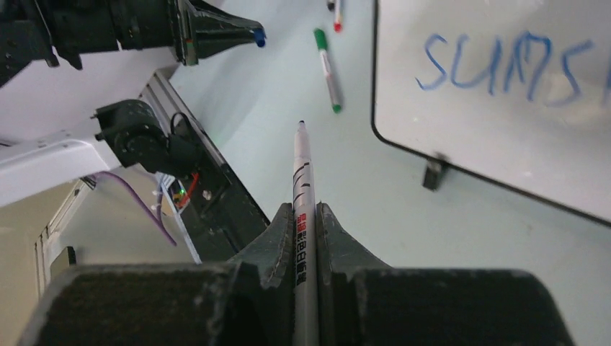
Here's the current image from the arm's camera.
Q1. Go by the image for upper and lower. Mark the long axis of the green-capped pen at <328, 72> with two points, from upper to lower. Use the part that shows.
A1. <318, 28> and <337, 113>

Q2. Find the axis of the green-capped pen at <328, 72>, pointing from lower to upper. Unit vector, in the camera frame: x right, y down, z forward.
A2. x=-0.15, y=-0.90, z=0.41

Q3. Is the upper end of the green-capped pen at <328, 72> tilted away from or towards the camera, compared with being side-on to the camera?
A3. Away from the camera

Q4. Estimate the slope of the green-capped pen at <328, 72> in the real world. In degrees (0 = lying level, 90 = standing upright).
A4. 0 degrees

